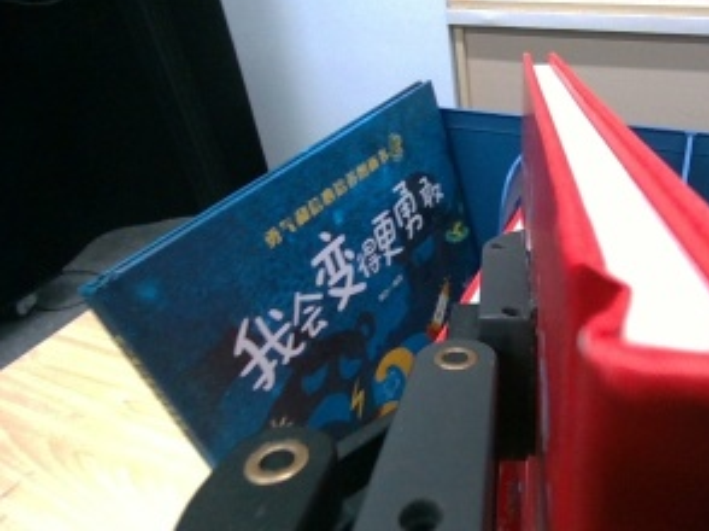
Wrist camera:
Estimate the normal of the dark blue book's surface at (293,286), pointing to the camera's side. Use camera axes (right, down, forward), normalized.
(0.75, 0.09, -0.65)
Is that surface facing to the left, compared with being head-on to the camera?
no
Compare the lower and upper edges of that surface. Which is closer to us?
upper
